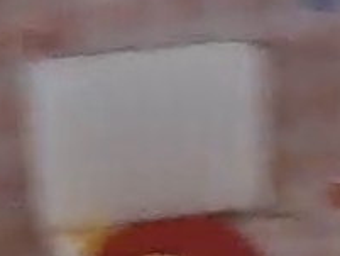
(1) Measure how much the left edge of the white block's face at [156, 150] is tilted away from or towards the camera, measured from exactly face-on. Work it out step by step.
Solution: Normal (right, down, forward): (0.19, 0.18, -0.97)
Result: towards by 11 degrees
